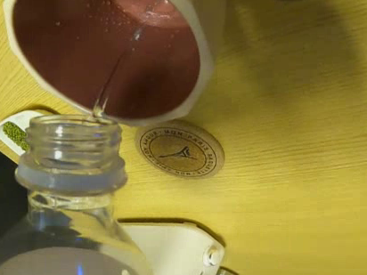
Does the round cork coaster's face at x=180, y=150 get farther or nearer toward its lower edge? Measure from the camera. Farther
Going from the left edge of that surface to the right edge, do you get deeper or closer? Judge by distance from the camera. Closer
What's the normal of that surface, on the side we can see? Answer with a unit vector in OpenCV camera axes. [-0.31, 0.70, -0.64]
